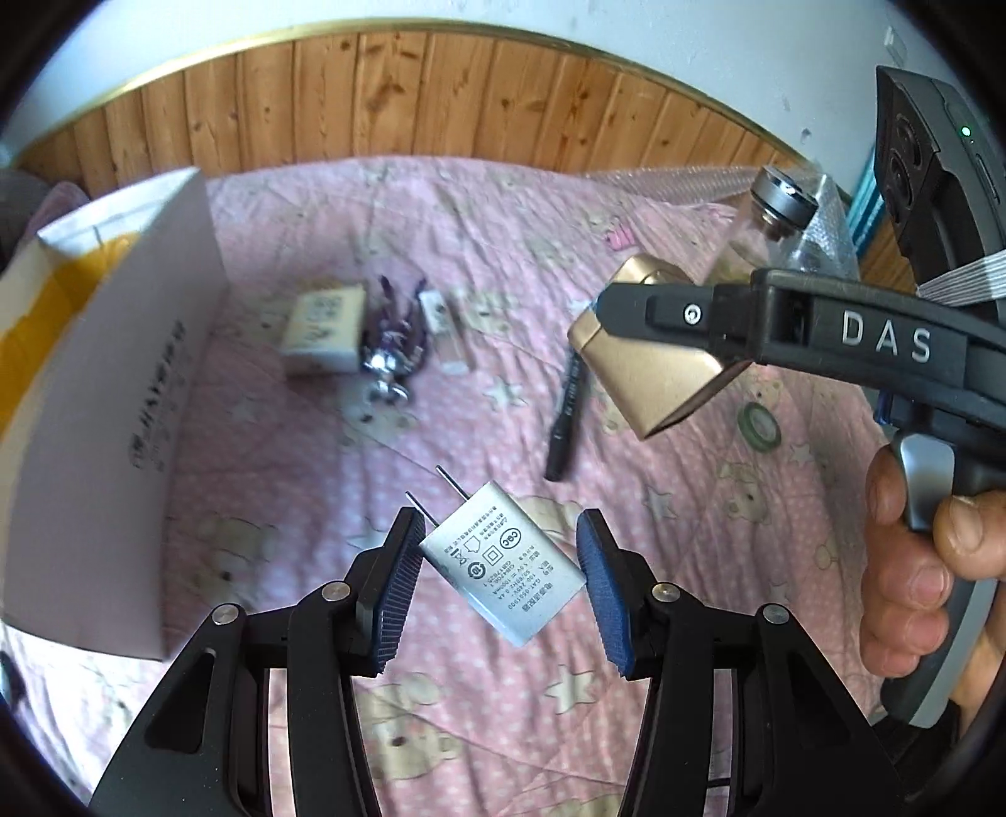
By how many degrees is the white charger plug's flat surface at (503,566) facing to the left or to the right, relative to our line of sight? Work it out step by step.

Normal (right, down, forward): [0.07, -0.28, -0.96]
Result: To the right by 4°

